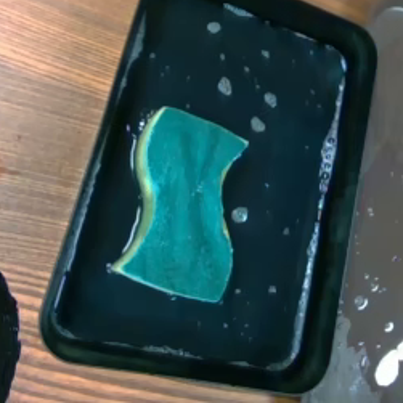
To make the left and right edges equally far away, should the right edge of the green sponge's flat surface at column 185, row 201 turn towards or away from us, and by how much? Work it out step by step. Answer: Normal (right, down, forward): x=0.27, y=0.00, z=-0.96
Result: Turn it towards us by 14 degrees.
